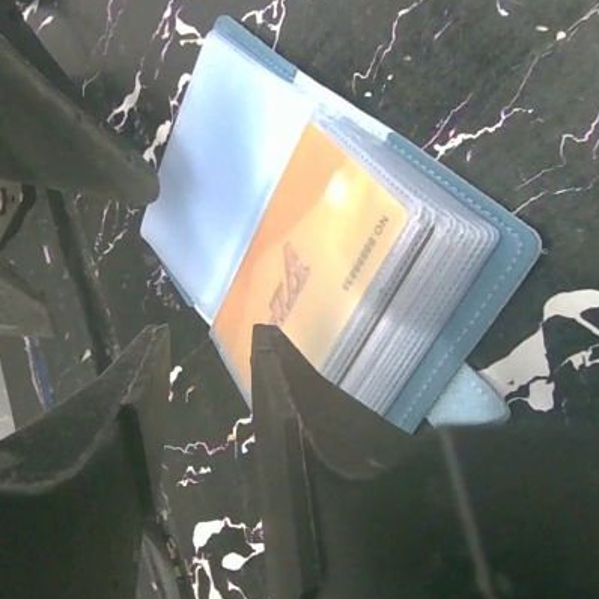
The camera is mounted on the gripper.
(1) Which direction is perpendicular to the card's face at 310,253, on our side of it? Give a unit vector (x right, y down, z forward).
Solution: [-0.78, -0.02, -0.63]
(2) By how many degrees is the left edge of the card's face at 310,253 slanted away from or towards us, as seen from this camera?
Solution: Away from us by 50 deg
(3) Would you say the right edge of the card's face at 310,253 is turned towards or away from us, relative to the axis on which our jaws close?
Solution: Towards us
